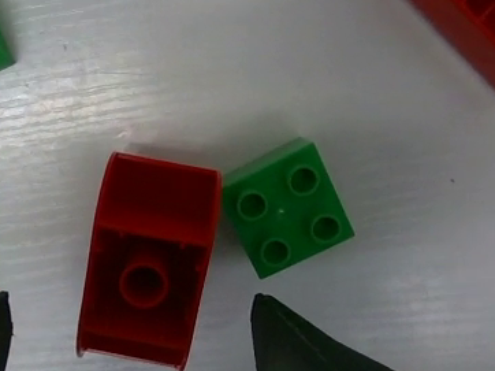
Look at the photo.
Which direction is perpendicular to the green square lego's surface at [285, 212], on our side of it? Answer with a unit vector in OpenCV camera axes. [0.10, 0.14, -0.98]
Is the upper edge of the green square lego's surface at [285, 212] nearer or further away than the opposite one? nearer
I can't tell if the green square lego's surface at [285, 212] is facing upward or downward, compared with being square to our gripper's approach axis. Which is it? upward
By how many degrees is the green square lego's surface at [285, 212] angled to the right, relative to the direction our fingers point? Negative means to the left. -5
